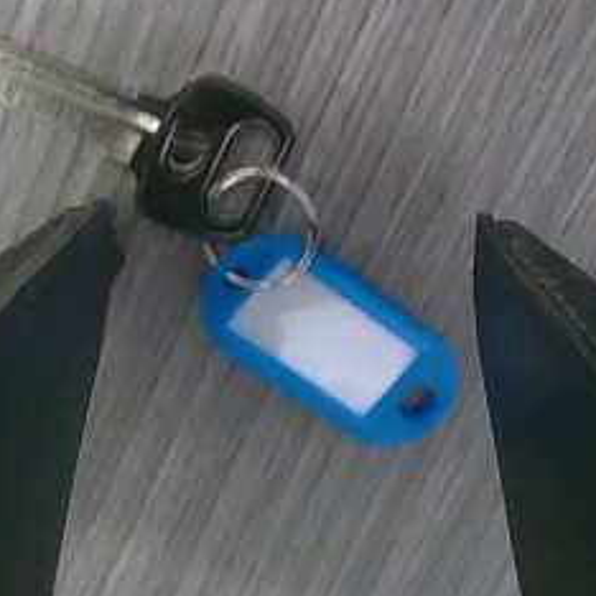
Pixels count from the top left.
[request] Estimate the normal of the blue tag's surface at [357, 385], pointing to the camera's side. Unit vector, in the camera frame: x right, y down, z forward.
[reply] [0.09, 0.37, -0.92]
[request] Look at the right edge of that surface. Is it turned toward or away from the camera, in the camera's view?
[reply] away
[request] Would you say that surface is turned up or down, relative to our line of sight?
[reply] down
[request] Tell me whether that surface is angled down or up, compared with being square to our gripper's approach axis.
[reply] up
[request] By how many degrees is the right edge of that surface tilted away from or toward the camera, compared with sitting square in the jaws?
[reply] away by 6 degrees
